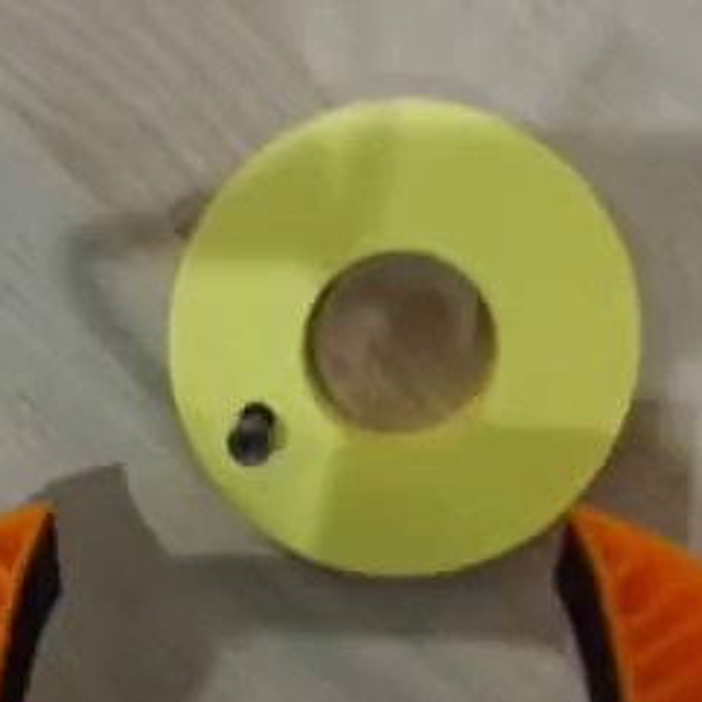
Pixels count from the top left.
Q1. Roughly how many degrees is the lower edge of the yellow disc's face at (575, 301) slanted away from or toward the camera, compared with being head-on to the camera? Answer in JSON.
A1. {"direction": "away", "degrees": 3}

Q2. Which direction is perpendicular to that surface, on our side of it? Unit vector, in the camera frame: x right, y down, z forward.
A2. [-0.03, 0.09, -1.00]

